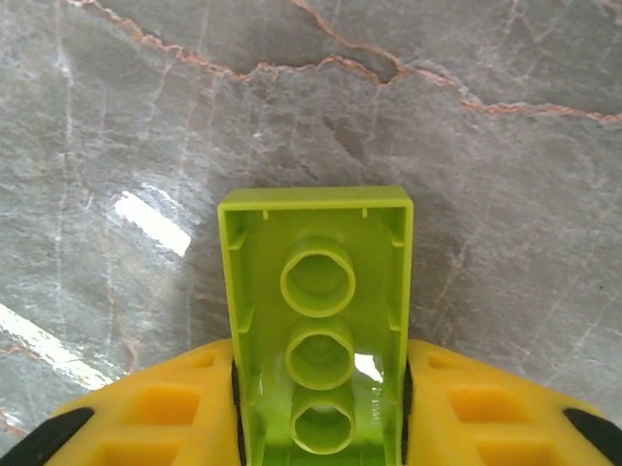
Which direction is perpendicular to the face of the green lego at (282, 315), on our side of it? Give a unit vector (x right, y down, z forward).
x=-0.05, y=0.38, z=-0.92
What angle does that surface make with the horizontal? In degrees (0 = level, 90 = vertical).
1 degree
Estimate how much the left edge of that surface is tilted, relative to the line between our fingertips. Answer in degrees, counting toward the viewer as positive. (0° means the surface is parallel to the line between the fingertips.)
-1
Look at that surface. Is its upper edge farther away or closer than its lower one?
Closer
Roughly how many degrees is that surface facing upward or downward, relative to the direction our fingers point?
Up by 8 degrees
